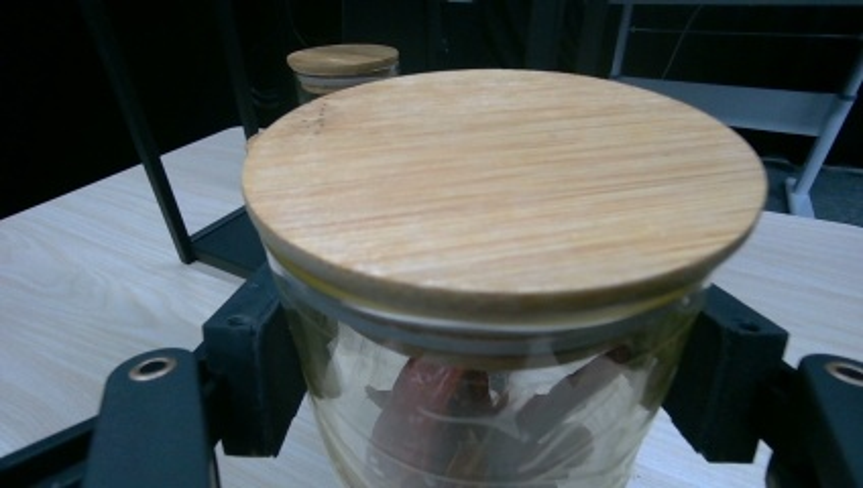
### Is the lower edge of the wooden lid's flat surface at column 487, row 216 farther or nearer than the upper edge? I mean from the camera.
Nearer

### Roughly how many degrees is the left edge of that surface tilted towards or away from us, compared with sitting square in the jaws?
Away by 1°

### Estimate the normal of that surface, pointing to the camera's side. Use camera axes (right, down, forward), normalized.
[-0.01, -0.77, -0.63]

